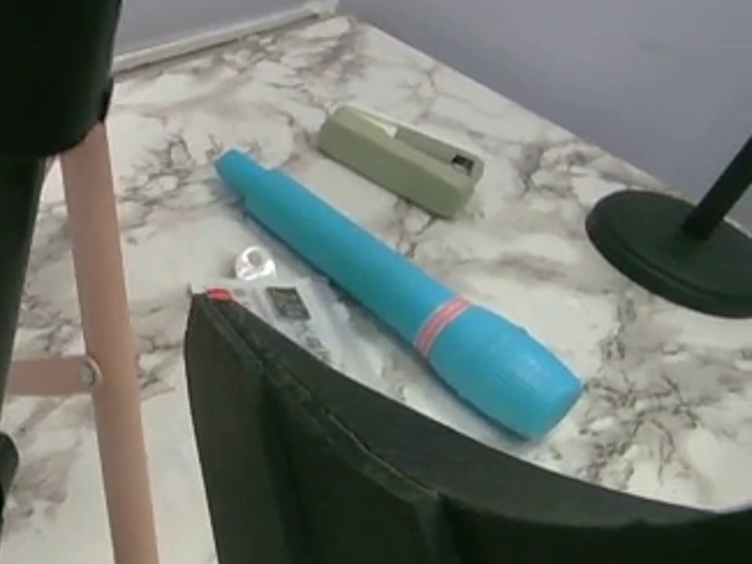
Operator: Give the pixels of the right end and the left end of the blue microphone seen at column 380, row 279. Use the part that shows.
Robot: column 561, row 418 and column 221, row 158
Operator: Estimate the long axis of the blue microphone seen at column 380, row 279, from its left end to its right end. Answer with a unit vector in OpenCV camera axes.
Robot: [0.71, 0.58, -0.40]
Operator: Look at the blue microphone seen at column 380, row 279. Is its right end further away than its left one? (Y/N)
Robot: N
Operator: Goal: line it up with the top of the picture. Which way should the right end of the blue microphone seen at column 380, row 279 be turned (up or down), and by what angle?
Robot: Turn it up by 37°.
